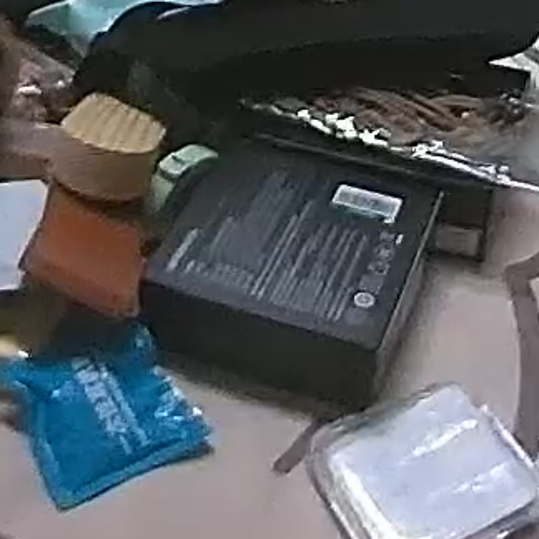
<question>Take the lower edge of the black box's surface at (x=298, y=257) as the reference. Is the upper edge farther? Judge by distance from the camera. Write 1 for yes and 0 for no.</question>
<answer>1</answer>
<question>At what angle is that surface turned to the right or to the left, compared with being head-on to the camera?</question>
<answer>4° right.</answer>
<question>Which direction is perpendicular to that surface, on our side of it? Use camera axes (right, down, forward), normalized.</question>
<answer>x=0.03, y=-0.68, z=-0.73</answer>
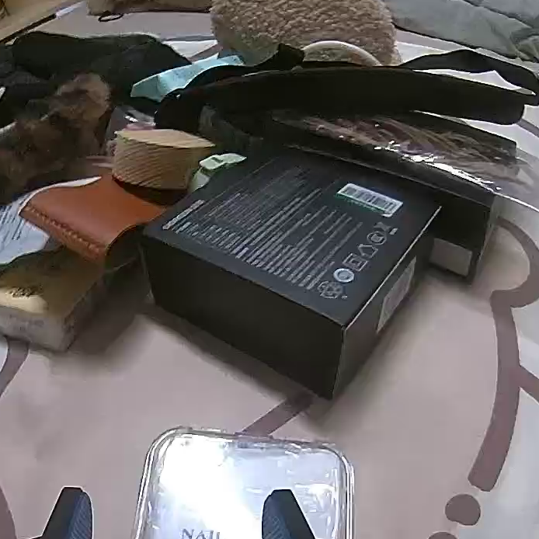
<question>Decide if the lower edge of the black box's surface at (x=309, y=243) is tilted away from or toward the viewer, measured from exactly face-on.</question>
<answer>Toward.</answer>
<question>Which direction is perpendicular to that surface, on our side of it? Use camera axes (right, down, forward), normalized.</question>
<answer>x=-0.01, y=-0.76, z=-0.65</answer>
